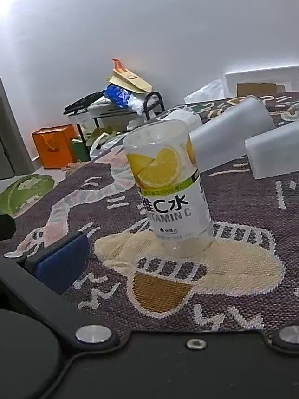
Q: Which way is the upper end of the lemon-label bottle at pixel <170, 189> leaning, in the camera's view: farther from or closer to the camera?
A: Closer.
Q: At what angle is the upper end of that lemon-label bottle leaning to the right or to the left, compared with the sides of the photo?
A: 19 deg left.
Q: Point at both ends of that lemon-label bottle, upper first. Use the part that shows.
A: <148, 124> and <193, 255>
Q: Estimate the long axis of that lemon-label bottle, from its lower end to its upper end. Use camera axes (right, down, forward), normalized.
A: x=-0.31, y=-0.85, z=-0.43
